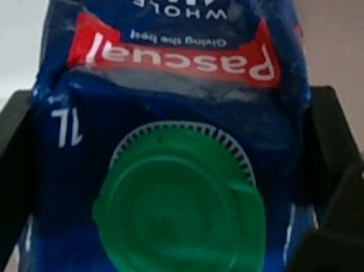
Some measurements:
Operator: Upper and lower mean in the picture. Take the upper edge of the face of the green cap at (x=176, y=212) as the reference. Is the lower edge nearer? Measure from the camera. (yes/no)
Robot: no
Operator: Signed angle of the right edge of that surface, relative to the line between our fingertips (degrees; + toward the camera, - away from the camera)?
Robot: 1
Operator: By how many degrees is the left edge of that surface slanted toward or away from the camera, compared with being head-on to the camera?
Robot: away from the camera by 4 degrees
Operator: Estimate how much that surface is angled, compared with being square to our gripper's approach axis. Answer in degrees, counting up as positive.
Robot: 10
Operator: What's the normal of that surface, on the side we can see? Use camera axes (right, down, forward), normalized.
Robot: (-0.06, 0.31, -0.95)
